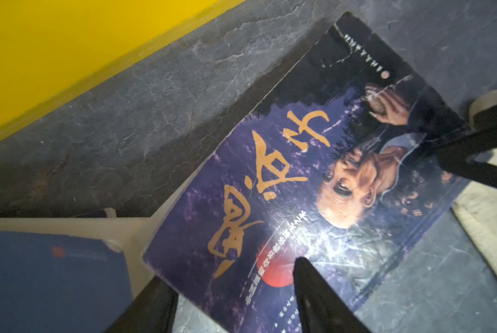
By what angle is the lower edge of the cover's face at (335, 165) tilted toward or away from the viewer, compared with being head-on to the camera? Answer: Toward the viewer by 4°
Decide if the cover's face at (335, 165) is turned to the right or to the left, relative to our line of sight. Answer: To the right
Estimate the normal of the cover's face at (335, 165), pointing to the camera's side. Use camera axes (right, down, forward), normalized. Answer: [0.13, -0.06, -0.99]
